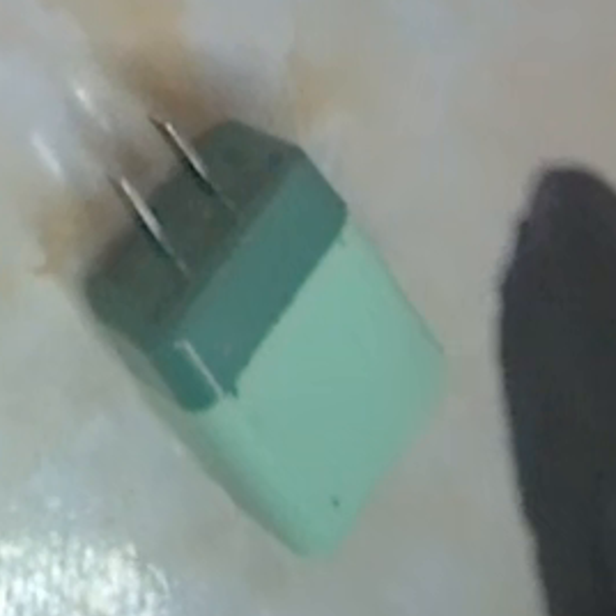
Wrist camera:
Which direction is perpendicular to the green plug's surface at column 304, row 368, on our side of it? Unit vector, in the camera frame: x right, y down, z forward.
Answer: (0.58, 0.27, -0.77)
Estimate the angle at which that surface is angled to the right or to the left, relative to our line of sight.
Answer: 37° to the right
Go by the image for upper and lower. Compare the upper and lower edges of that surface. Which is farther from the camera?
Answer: The lower edge
